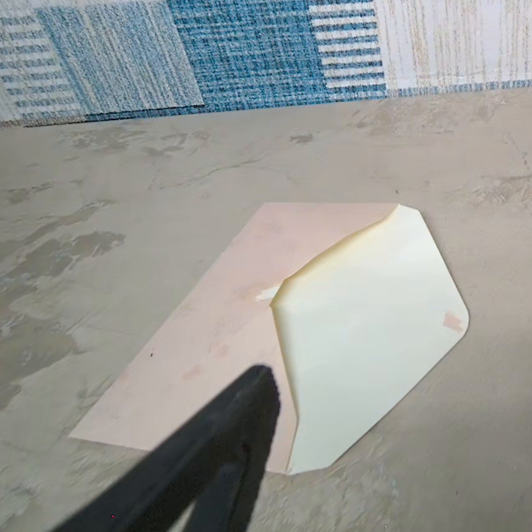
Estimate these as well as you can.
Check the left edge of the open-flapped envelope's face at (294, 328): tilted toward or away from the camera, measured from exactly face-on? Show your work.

Normal (right, down, forward): (-0.32, -0.68, -0.66)
Result: away from the camera

